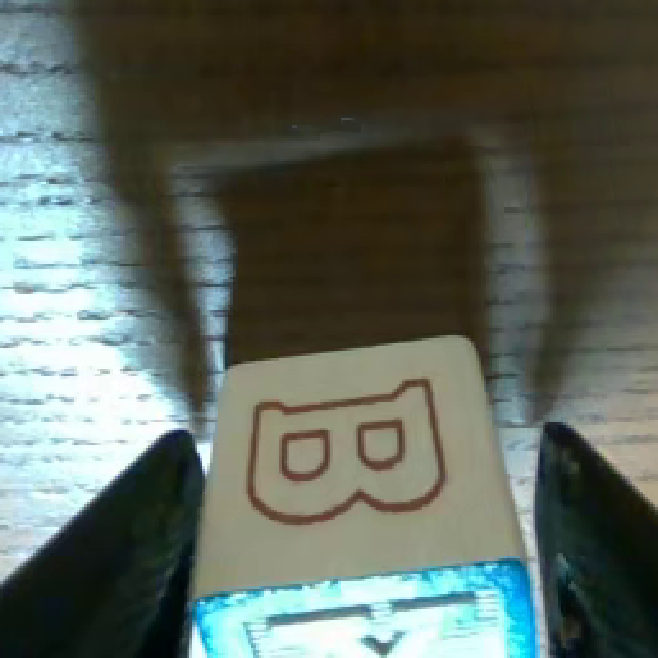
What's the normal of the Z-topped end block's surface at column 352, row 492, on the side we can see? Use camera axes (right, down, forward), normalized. (-0.09, -0.68, -0.73)
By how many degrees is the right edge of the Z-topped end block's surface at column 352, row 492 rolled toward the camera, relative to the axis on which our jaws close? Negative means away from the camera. 4
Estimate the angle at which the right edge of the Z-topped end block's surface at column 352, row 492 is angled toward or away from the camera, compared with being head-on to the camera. 5° toward
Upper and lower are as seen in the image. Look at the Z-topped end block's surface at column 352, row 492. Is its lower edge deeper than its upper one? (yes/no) No
